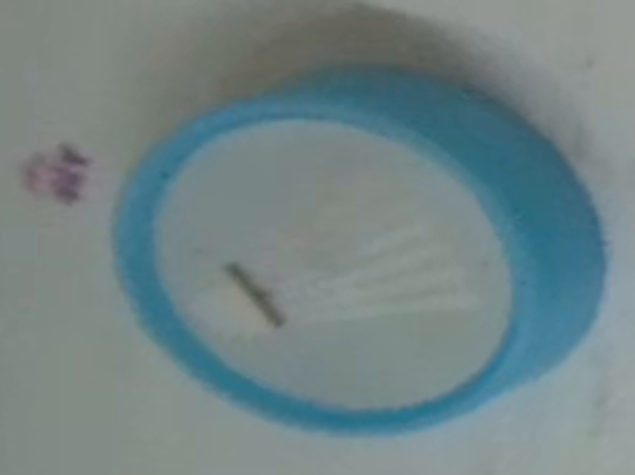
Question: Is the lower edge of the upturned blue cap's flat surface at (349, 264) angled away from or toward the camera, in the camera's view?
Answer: away

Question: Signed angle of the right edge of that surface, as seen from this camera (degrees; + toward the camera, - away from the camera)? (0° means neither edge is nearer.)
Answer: 32

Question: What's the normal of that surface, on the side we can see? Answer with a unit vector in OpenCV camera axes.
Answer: [-0.52, 0.28, -0.81]

